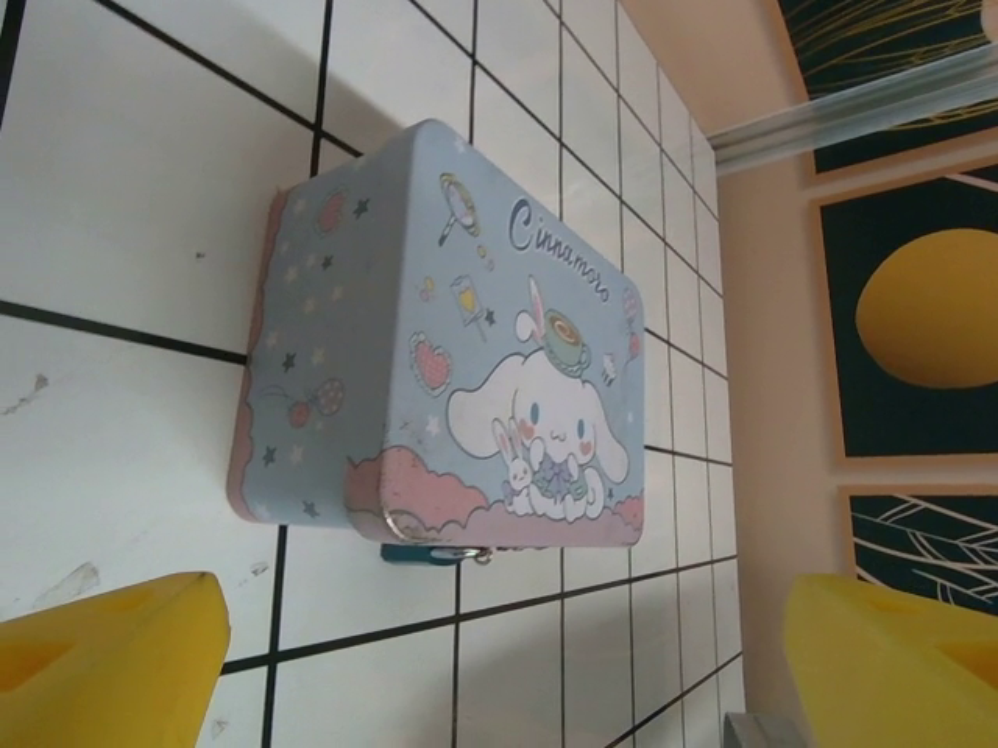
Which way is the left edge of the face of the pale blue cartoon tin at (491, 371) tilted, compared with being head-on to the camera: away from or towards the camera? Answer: Towards the camera
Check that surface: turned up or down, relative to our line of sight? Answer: Up
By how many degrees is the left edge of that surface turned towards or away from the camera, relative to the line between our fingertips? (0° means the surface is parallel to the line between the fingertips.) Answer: Towards the camera by 55 degrees
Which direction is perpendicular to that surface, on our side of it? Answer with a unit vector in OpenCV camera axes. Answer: x=0.82, y=-0.10, z=-0.57
